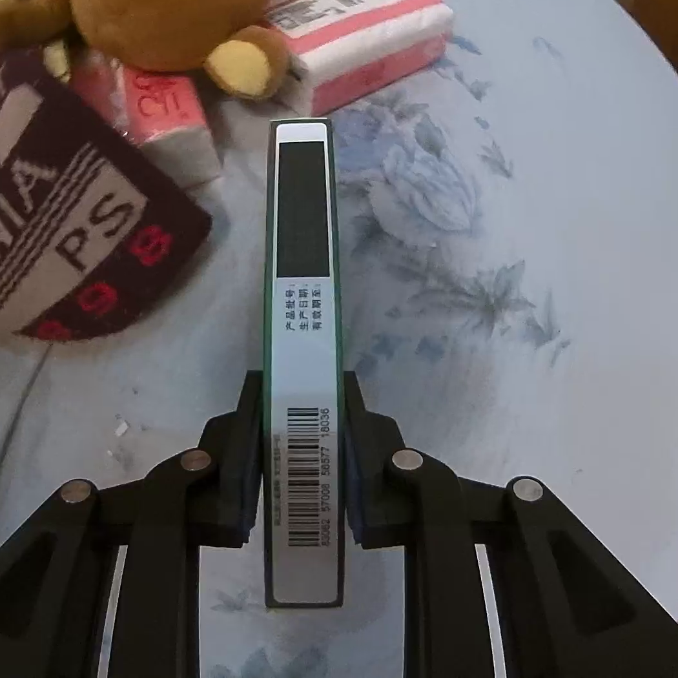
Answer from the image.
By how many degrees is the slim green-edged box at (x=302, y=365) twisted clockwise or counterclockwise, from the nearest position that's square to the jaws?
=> counterclockwise by 1°
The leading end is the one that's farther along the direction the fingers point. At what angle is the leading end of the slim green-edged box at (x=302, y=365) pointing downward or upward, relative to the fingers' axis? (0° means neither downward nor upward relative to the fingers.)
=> upward by 56°
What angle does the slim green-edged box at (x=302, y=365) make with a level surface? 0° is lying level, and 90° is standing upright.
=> 1°
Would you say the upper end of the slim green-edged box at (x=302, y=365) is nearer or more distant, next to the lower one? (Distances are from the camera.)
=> more distant
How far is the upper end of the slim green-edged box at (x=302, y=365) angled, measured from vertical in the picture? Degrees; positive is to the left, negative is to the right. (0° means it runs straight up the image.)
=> 1
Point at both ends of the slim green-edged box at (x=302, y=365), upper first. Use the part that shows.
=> (x=299, y=119) and (x=304, y=608)
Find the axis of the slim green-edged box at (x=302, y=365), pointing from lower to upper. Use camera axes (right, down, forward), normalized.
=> [-0.04, -0.98, 0.19]
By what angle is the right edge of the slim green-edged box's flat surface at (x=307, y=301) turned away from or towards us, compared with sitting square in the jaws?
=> towards us by 1°
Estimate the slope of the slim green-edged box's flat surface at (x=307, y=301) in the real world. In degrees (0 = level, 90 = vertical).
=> 0°
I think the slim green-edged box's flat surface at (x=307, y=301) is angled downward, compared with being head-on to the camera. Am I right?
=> no
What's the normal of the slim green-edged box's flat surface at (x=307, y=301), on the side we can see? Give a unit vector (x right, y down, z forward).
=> [0.07, -0.18, -0.98]
